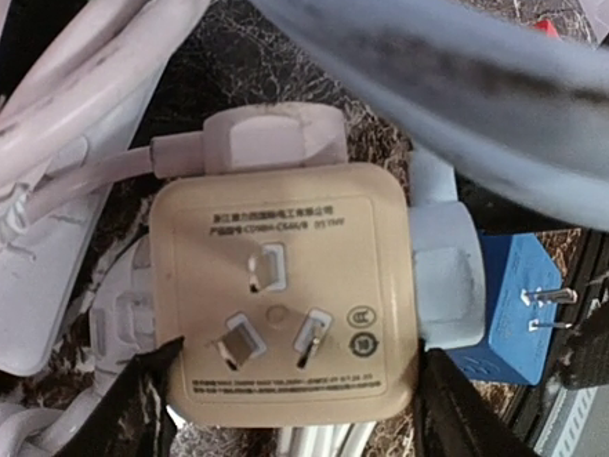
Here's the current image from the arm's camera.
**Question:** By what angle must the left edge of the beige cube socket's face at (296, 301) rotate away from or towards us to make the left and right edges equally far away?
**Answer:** Turn it towards us by 4 degrees

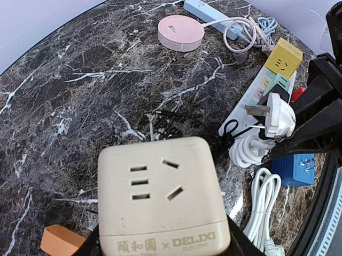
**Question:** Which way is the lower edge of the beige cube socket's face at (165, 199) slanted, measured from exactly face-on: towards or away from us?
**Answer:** Towards us

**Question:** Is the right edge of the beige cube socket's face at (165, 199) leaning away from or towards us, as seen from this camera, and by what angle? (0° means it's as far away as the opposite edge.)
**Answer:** Away from us by 1 degree

